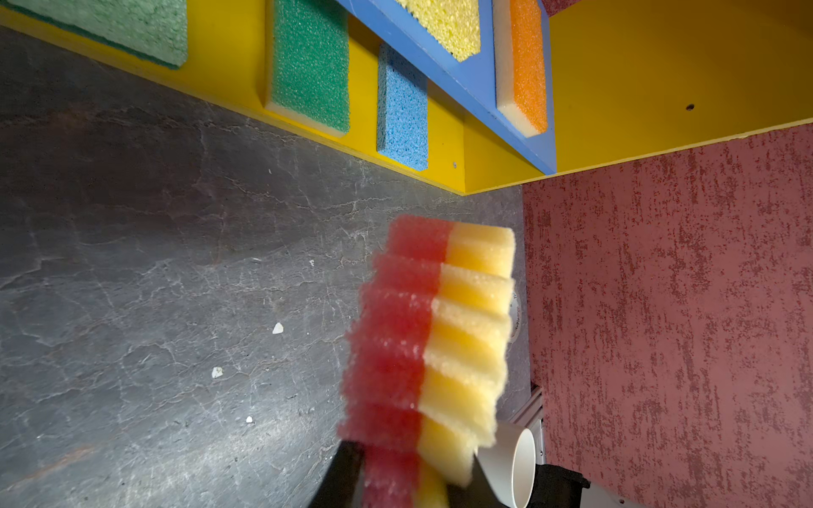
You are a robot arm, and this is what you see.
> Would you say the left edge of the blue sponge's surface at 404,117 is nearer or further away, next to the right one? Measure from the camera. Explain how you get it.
Normal (right, down, forward): x=0.74, y=-0.03, z=-0.67
Result: Nearer
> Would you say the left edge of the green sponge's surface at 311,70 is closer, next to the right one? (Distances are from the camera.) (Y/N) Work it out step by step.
Normal (right, down, forward): x=0.74, y=-0.04, z=-0.68
Result: Y
